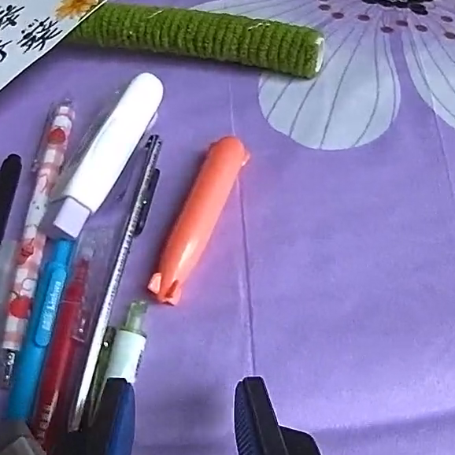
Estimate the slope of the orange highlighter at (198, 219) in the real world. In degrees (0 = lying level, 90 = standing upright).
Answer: 2 degrees
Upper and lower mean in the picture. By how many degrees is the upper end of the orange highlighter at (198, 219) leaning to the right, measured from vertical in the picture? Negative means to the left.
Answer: 24
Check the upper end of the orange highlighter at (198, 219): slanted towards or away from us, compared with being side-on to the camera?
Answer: Away
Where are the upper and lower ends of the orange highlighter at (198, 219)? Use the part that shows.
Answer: (235, 136) and (160, 301)
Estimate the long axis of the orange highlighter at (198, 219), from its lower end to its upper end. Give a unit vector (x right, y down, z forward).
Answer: [0.36, -0.84, 0.40]
